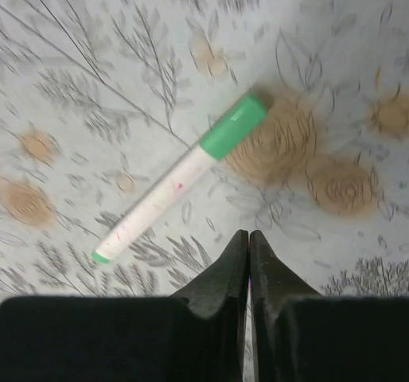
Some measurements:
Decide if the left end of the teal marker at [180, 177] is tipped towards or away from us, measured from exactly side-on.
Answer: away from us
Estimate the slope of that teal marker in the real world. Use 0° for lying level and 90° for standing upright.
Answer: 0 degrees
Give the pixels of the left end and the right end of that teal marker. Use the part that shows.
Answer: [96, 260] and [260, 99]
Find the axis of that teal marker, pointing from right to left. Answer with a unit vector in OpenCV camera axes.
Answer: [-0.65, 0.60, 0.48]
